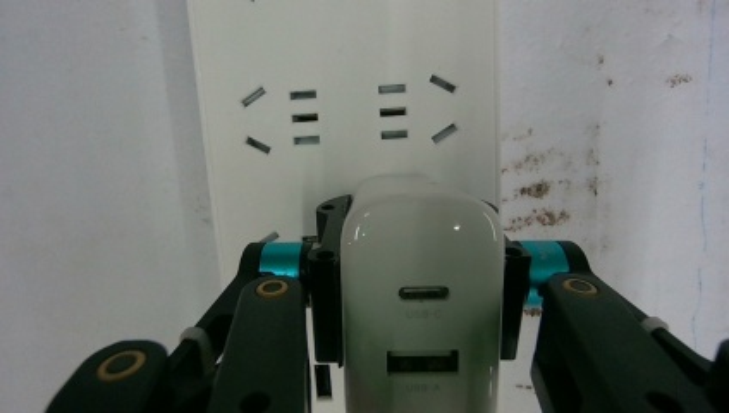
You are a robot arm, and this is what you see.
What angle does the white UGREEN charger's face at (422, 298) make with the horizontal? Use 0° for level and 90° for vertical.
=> 2°.
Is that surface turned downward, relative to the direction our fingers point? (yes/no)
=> No.
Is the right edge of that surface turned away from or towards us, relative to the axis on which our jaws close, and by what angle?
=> Towards us by 2°.
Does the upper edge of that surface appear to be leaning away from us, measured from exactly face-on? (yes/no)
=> No.
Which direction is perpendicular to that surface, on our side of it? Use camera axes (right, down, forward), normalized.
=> [-0.04, 0.11, -0.99]
